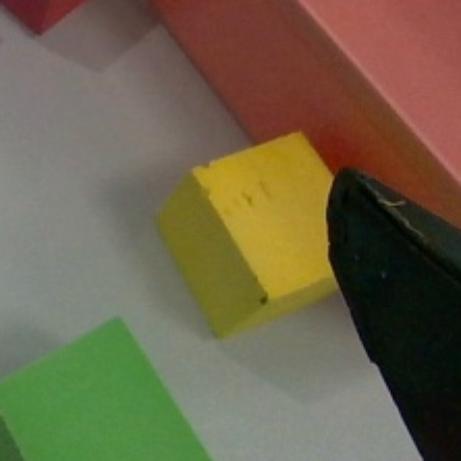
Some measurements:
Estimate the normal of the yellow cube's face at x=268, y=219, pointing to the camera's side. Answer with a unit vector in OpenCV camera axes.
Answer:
x=0.38, y=-0.39, z=-0.84
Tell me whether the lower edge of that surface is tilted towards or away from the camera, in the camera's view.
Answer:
towards
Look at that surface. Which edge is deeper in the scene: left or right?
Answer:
right
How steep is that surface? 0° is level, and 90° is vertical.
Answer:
1 degree
